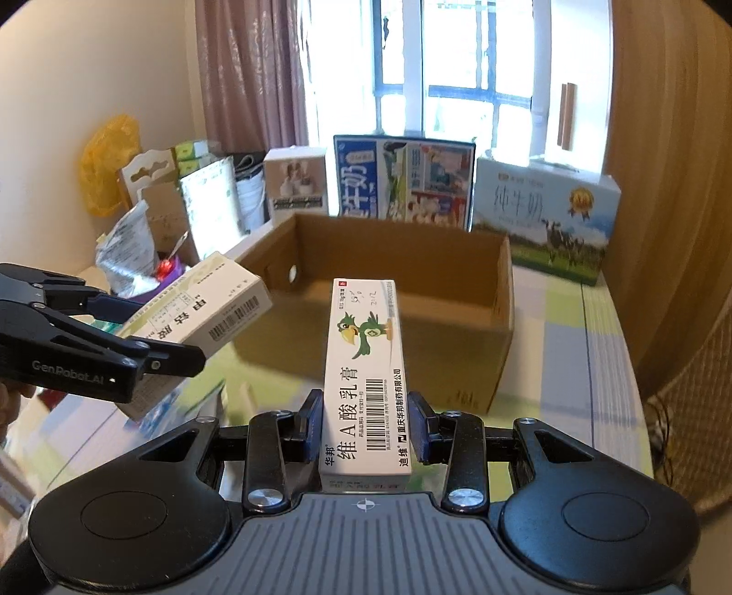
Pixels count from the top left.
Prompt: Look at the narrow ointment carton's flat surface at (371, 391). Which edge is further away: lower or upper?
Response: upper

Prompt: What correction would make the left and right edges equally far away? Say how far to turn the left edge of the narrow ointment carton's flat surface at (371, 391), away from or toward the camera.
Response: turn it away from the camera by 3 degrees

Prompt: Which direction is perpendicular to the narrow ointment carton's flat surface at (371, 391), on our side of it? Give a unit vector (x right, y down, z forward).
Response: [0.03, -0.75, -0.66]

